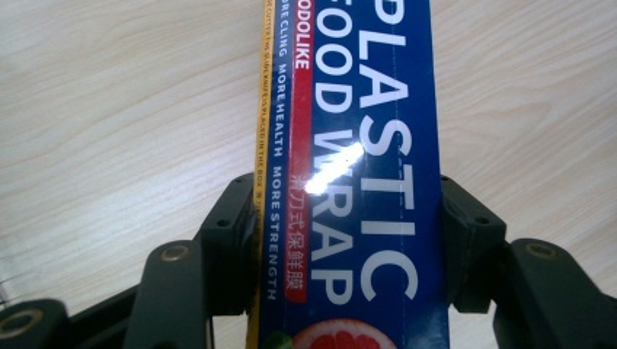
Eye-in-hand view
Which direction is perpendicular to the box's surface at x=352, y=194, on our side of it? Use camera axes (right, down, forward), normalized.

[0.11, -0.22, -0.97]

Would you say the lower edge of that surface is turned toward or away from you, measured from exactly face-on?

toward

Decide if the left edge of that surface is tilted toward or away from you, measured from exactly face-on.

toward

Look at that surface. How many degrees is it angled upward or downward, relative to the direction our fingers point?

up by 30 degrees

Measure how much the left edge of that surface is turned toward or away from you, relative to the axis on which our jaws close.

toward by 6 degrees

